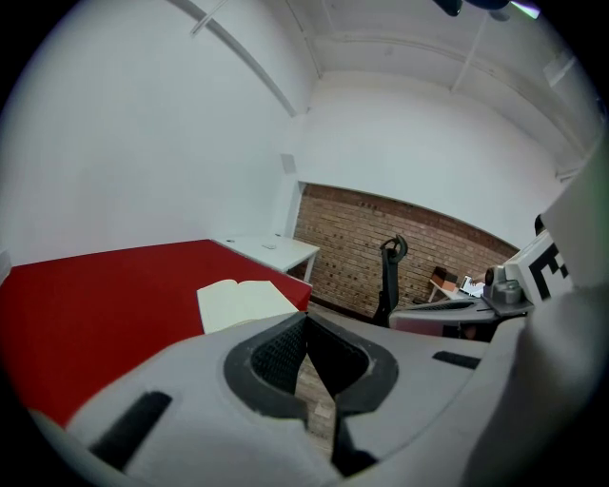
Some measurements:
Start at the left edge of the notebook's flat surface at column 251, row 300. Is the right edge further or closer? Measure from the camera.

further

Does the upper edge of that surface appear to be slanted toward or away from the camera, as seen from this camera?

away from the camera

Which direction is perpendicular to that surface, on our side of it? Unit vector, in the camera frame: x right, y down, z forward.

x=0.28, y=-0.95, z=-0.12

